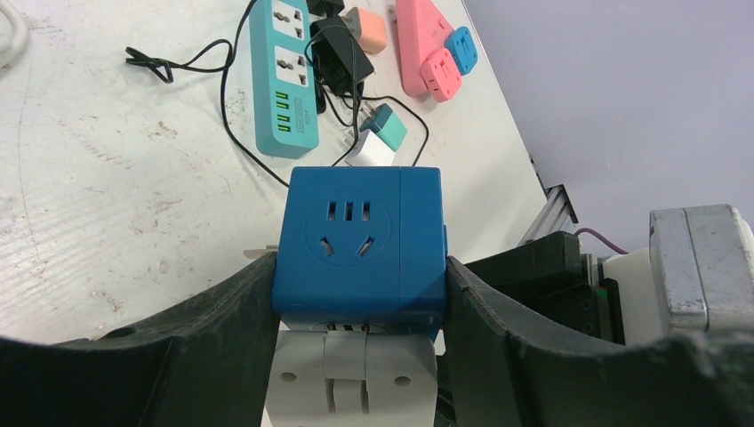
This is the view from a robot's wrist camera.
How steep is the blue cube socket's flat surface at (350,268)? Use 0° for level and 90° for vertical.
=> 46°
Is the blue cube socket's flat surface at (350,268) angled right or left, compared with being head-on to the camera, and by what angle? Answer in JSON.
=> {"direction": "left", "degrees": 6}
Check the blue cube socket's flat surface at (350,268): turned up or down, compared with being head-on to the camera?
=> up
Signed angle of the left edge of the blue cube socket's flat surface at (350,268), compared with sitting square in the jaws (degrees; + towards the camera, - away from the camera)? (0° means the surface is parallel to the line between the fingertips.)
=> -2
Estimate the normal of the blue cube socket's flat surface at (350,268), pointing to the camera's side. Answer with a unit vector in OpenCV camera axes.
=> x=-0.03, y=-0.51, z=-0.86
